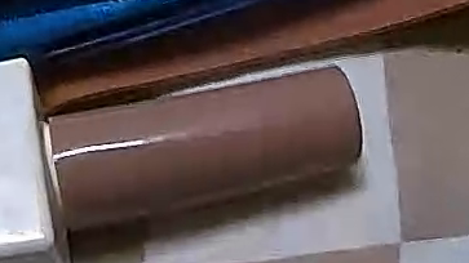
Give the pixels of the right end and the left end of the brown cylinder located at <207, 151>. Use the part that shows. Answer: <360, 113> and <52, 184>
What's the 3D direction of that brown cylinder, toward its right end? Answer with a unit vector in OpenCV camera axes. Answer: [0.97, -0.23, 0.13]
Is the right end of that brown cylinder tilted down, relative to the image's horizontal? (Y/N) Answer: N
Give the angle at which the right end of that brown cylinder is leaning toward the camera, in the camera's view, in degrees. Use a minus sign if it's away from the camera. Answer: -6
